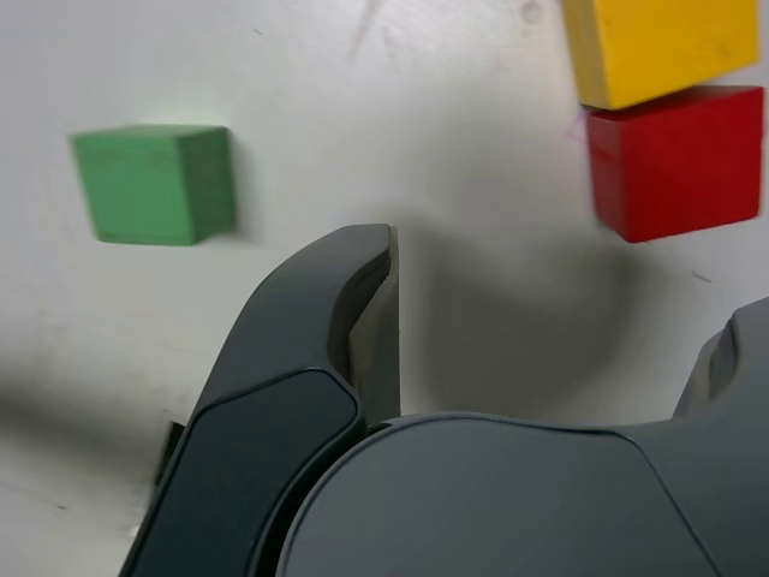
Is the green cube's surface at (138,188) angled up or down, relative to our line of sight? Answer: down
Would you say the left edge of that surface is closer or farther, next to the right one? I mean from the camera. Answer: farther
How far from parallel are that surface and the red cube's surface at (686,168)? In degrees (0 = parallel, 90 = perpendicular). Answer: 3°
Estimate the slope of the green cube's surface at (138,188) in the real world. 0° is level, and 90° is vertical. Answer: 3°
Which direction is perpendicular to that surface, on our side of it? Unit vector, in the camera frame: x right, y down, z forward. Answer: (-0.12, 0.37, -0.92)
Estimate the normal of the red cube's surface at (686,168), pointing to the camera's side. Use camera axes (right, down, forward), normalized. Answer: (-0.12, 0.42, -0.90)
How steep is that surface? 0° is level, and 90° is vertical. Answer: 2°
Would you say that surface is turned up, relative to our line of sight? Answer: no
